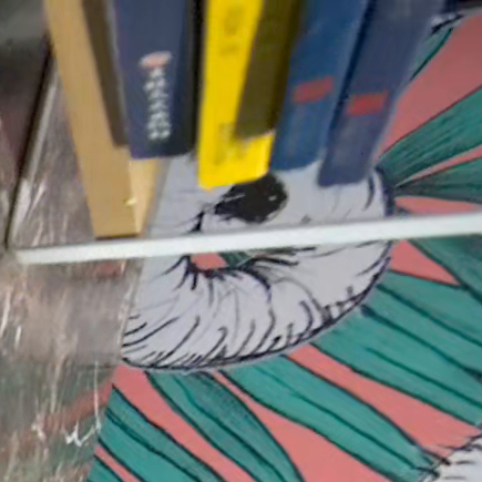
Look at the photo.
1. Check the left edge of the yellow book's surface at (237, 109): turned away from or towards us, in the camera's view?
away from us
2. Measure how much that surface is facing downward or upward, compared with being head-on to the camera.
downward by 65 deg
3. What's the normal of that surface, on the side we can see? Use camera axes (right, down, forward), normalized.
[-0.20, 0.92, -0.33]
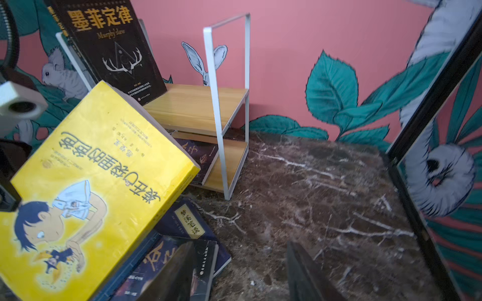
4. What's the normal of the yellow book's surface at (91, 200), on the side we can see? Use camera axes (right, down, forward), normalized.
[0.03, -0.06, -1.00]
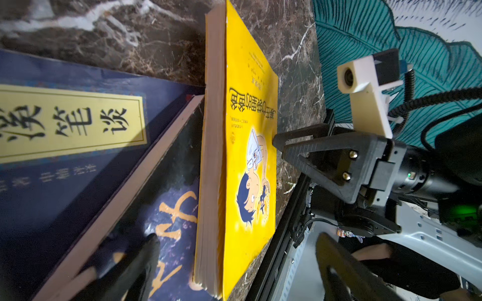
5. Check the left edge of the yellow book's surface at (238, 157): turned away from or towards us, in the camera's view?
towards us
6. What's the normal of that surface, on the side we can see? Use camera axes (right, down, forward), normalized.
[0.90, -0.01, -0.43]
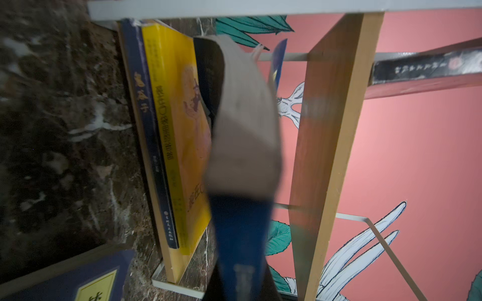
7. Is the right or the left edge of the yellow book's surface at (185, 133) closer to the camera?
the left edge
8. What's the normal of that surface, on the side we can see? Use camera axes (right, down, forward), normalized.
[0.98, 0.08, -0.20]
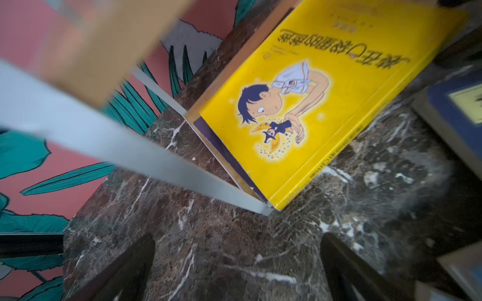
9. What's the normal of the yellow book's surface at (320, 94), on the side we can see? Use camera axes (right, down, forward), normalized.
[-0.39, -0.33, -0.86]
